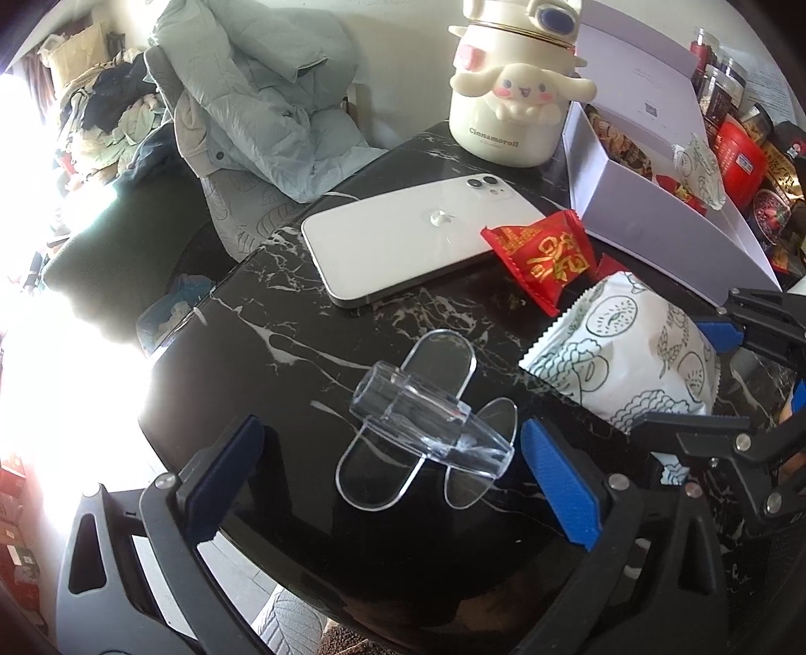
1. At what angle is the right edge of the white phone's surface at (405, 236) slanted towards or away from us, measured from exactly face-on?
4° away from us
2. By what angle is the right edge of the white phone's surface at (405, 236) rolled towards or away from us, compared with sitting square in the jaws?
0°
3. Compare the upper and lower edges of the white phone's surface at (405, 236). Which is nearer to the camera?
the lower edge
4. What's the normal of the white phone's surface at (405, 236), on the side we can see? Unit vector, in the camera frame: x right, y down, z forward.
(0.04, -0.52, -0.86)
